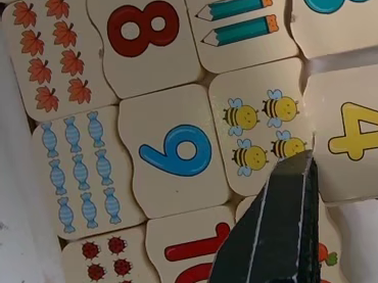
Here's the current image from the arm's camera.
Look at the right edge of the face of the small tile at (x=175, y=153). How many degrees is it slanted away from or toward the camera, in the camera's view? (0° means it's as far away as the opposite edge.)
Toward by 25°
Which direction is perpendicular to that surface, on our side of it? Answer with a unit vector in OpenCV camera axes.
x=-0.39, y=0.10, z=-0.91
